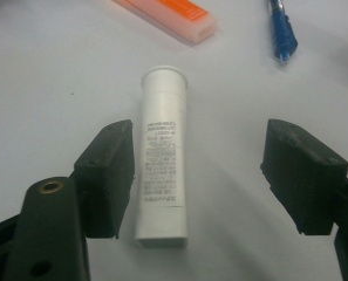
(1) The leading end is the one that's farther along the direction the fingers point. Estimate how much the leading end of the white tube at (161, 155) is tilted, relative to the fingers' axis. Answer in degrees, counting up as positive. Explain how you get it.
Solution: Ends: upper (162, 68); lower (161, 245)
Axis, lower to upper (right, down, forward): [-0.02, -0.85, 0.53]
Fingers: [0.02, -0.31, 0.95]
Result: 40
